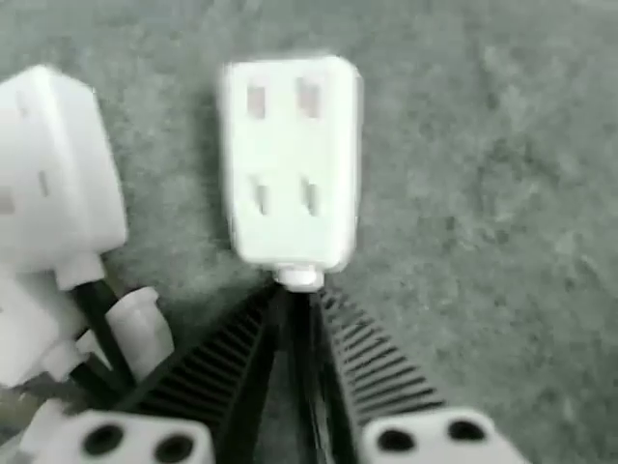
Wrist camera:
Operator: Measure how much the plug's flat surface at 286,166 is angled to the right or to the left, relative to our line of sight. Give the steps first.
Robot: Normal (right, down, forward): x=-0.20, y=0.27, z=-0.94
Result: left by 14°
